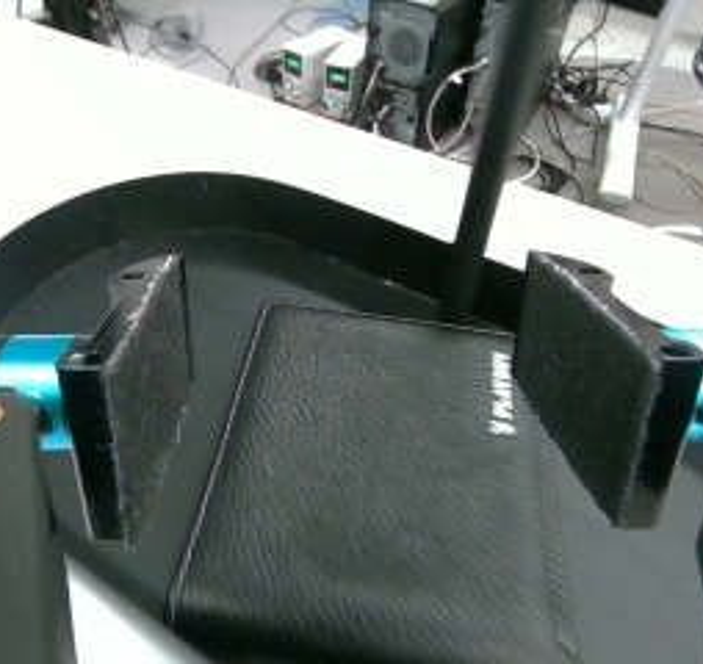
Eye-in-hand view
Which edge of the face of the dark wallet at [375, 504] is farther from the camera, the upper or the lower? the upper edge
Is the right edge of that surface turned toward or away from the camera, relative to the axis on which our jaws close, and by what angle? away from the camera by 1 degree
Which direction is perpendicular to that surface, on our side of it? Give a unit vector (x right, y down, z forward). [0.07, -0.68, -0.73]
